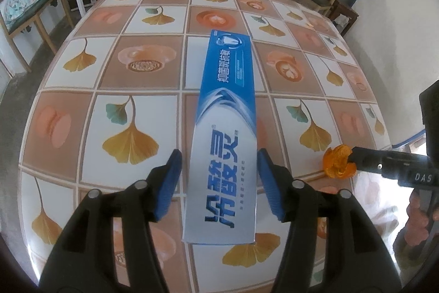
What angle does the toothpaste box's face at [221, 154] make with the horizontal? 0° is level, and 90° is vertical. 2°
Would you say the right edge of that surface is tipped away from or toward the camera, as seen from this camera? Away
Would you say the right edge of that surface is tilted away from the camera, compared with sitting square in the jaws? Yes
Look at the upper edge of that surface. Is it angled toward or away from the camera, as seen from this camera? Away
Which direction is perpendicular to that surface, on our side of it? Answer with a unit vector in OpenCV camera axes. x=0.16, y=-0.31, z=-0.94
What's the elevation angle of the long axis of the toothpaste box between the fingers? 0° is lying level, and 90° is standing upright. 1°
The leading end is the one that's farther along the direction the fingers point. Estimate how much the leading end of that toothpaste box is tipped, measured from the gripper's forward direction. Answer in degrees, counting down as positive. -44
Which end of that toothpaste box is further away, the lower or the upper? Upper
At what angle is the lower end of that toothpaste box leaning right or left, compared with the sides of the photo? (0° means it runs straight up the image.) Left by 4°
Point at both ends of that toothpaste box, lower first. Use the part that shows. [216, 246] and [232, 31]
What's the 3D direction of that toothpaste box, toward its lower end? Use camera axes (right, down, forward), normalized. x=-0.08, y=0.94, z=-0.33
